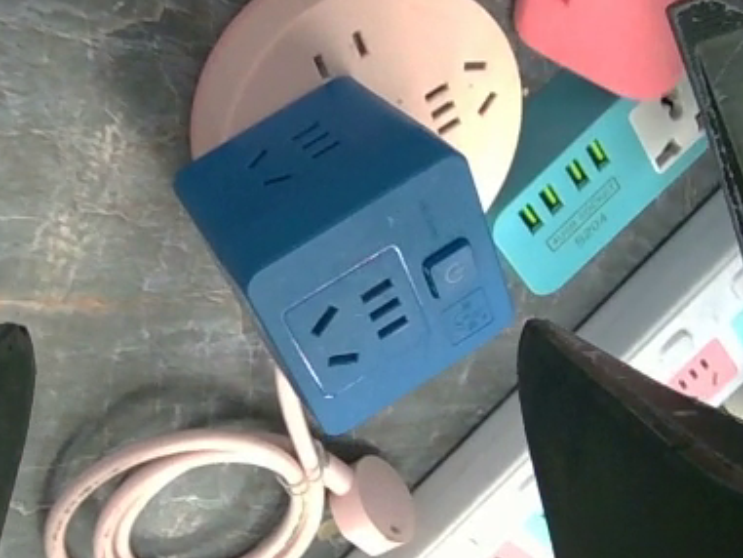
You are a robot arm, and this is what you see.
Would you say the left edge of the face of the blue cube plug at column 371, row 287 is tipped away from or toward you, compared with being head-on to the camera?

Toward.

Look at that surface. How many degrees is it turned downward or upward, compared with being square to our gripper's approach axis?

23 degrees up.

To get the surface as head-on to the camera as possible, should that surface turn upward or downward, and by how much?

Turn it 32 degrees up.

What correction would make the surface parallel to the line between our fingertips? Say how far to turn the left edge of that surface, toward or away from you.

Turn it 20 degrees away from me.

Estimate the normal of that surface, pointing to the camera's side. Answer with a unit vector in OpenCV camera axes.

(0.43, 0.47, -0.77)

